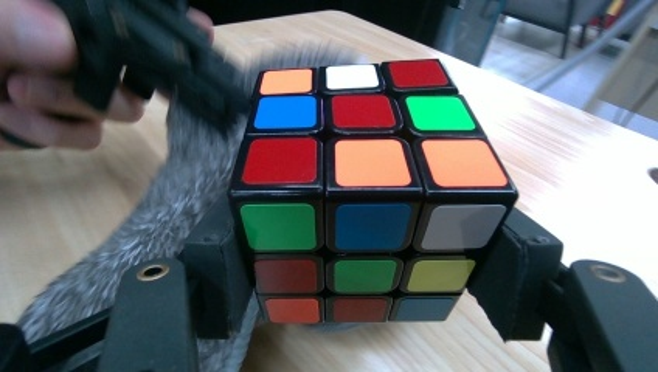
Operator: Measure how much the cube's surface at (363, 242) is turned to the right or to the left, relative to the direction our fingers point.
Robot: Right by 2°.
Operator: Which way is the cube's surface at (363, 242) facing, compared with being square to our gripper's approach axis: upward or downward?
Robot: Down.
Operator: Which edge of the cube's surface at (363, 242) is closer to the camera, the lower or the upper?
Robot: Upper.
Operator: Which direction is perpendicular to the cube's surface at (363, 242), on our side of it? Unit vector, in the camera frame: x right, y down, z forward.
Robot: [0.03, 0.64, -0.76]
